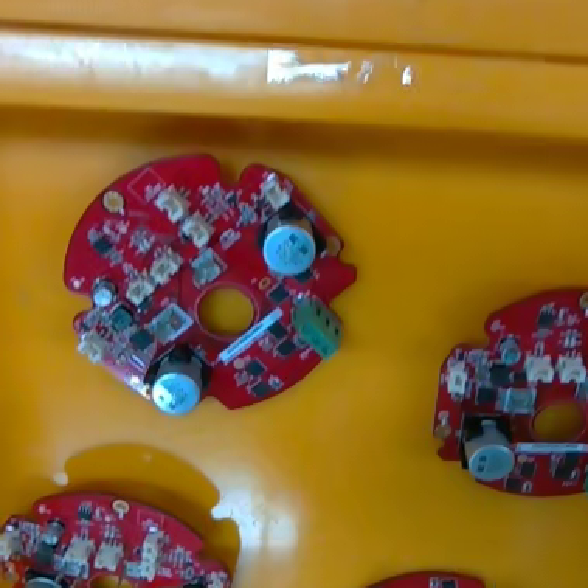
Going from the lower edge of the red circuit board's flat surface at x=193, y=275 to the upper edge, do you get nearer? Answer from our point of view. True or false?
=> true
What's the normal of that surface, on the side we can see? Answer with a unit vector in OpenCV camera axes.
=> [0.02, 0.39, -0.92]
